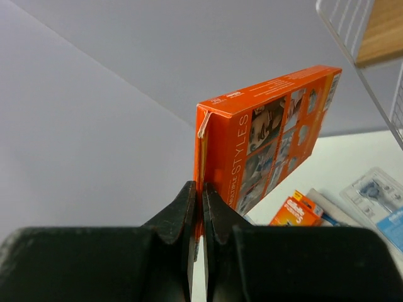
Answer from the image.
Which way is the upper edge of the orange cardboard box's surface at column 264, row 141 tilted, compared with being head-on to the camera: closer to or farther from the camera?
closer
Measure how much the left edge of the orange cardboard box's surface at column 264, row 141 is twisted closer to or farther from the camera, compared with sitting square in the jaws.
45° closer
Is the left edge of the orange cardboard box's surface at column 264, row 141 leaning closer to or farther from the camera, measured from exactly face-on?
closer
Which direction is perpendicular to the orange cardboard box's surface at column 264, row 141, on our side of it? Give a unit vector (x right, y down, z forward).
[0.71, 0.40, -0.57]
